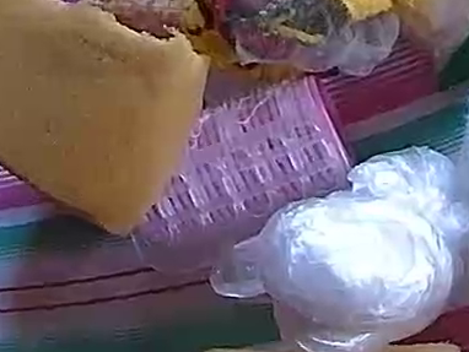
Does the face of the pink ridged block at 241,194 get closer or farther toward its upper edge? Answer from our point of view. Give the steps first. Normal (right, down, forward): (-0.20, 0.12, -0.97)
Result: Closer.
